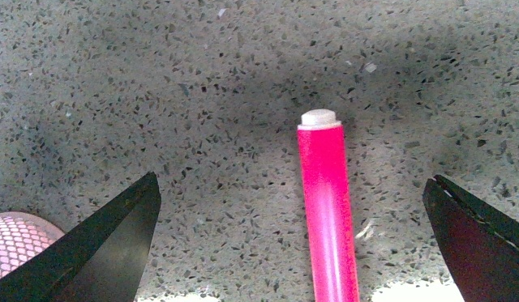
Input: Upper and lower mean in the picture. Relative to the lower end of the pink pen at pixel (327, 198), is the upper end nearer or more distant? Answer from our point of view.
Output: Nearer.
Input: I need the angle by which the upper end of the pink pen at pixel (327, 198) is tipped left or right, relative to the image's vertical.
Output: 6° left.
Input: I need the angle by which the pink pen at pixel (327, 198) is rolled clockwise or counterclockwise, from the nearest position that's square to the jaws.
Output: 8° counterclockwise.
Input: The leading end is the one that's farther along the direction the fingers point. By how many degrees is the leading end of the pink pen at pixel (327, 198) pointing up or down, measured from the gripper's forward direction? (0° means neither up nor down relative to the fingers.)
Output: 61° up.
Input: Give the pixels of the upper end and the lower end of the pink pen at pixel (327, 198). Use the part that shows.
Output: (317, 109) and (337, 301)
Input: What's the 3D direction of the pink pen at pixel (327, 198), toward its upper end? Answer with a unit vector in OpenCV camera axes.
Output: x=-0.11, y=-0.98, z=-0.14
